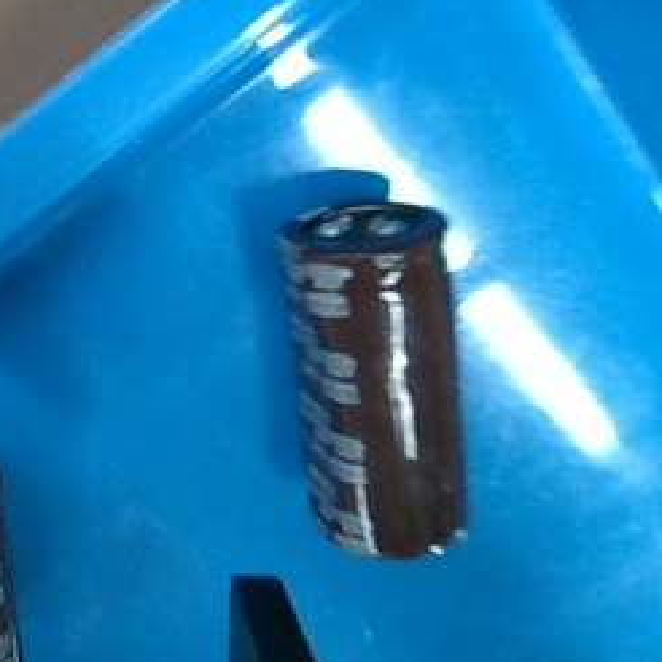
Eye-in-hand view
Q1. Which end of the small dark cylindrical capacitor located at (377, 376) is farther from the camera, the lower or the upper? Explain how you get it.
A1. Ends: upper (367, 203); lower (387, 555)
Axis, lower to upper (right, down, forward): (-0.06, -0.91, -0.42)
Result: lower

